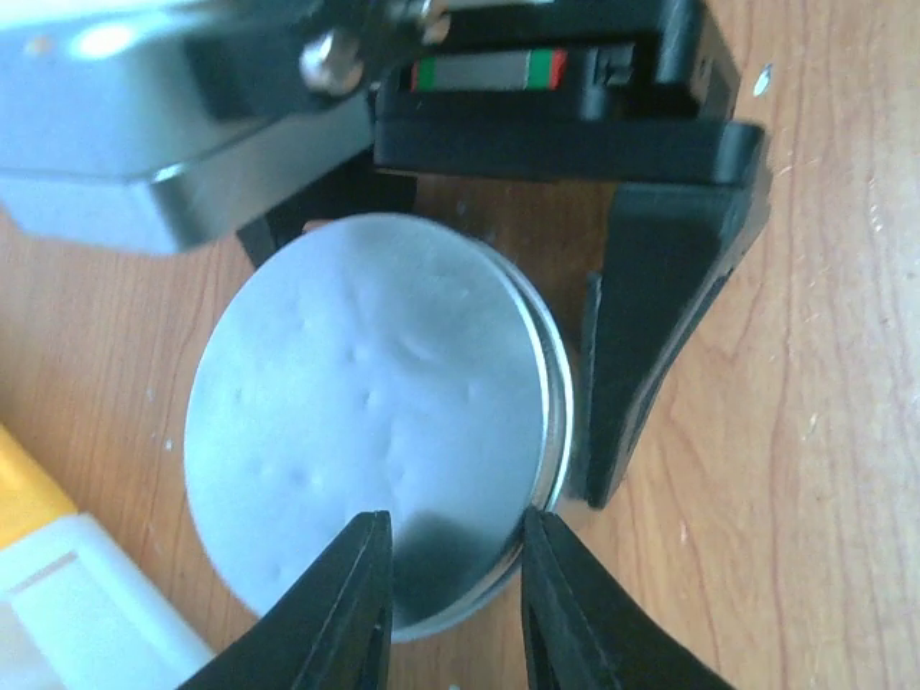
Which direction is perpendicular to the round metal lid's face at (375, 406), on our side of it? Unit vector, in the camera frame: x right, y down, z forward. (-0.37, -0.23, -0.90)
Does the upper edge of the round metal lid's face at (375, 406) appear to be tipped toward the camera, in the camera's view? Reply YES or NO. NO
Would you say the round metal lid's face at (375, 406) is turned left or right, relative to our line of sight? left
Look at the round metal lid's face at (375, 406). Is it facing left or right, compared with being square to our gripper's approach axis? left
